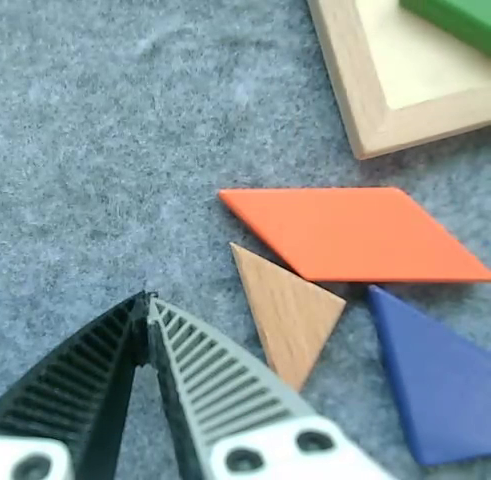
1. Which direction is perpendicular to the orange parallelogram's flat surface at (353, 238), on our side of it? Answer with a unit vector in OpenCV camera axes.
(0.05, -0.08, -1.00)
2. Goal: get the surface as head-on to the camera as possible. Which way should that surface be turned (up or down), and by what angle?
turn it down by 5°
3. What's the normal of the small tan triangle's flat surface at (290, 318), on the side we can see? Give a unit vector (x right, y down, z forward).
(0.05, -0.08, -1.00)
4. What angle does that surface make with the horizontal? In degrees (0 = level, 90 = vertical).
1°
